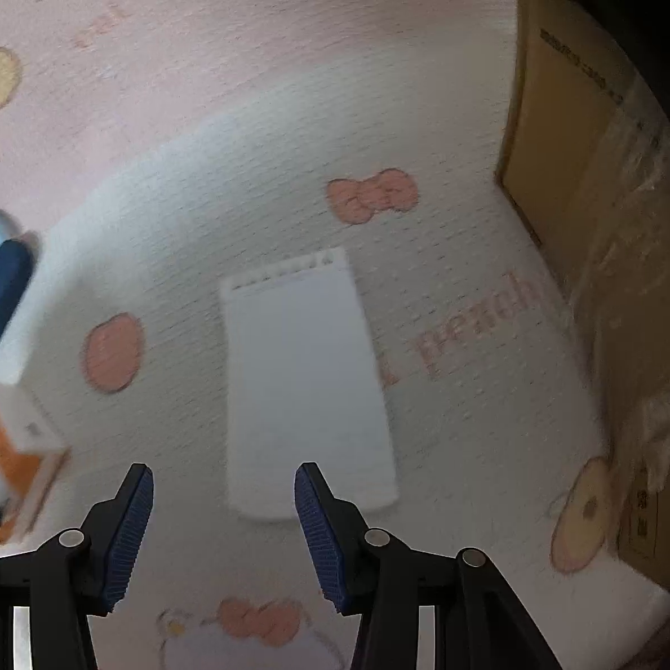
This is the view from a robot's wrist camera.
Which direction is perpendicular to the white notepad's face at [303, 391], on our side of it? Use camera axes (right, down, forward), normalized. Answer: x=-0.11, y=-0.23, z=-0.97
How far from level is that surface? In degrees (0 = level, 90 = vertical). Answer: 1 deg
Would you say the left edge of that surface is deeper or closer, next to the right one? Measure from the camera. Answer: deeper
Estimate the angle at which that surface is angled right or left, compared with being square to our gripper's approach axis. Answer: left by 26 deg
